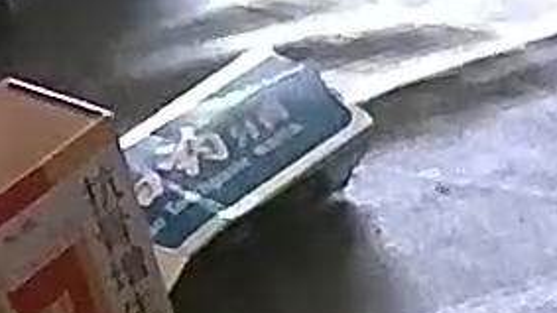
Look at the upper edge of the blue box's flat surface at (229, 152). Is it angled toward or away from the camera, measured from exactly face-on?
away

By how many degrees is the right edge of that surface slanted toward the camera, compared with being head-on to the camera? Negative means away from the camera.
6

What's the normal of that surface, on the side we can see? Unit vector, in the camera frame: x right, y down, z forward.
[-0.04, -0.72, -0.70]

